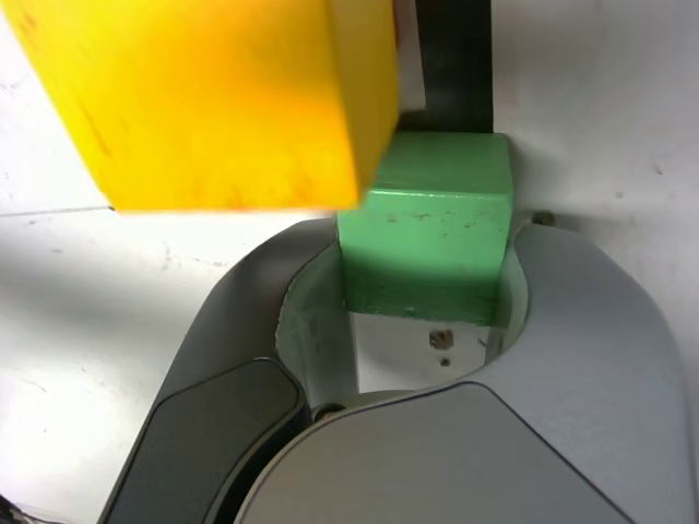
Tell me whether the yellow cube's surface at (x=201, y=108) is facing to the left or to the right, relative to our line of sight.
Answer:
To the left.
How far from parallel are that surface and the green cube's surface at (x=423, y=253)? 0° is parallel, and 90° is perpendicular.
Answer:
4°.
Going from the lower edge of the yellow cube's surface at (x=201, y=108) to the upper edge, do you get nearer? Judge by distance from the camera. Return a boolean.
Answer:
True
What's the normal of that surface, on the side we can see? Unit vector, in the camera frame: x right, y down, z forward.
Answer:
x=-0.18, y=0.58, z=-0.79
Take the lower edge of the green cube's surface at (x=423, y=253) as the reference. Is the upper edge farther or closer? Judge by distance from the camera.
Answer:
Closer.
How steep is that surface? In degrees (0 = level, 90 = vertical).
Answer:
4°.
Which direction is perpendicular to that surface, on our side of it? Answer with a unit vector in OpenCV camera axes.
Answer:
x=-0.22, y=0.54, z=-0.81
